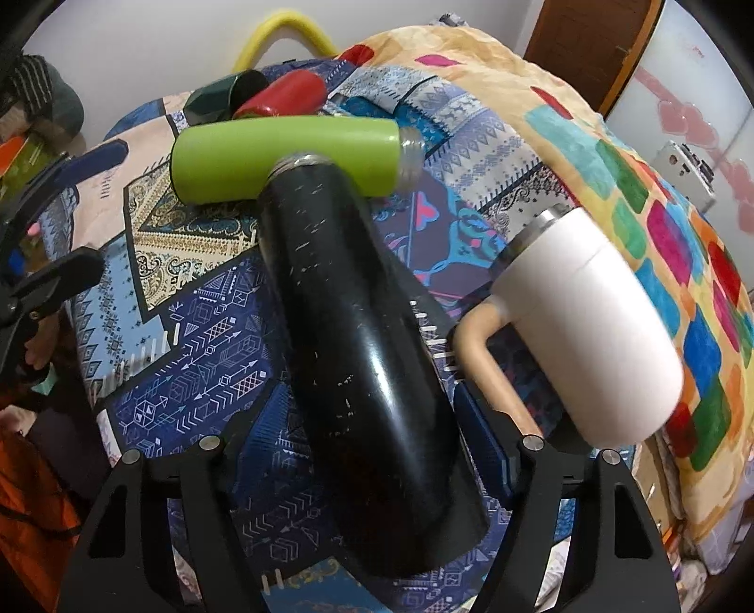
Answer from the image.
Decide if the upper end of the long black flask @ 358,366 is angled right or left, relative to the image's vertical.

left

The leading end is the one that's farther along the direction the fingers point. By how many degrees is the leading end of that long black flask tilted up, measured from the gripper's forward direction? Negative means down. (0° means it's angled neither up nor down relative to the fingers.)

55

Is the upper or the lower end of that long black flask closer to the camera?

the lower end

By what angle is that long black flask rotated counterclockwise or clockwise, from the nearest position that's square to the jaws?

22° counterclockwise

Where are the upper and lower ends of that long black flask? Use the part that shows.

295,155 and 430,570

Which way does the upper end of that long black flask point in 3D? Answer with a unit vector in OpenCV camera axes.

x=-0.32, y=-0.88, z=0.34

